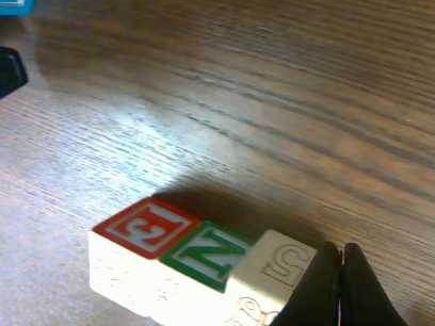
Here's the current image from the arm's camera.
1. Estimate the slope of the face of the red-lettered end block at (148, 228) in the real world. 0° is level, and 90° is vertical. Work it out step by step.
Normal (right, down, forward): x=0.06, y=-0.86, z=-0.51
Up: x=-0.58, y=0.35, z=-0.74
Result: 87 degrees
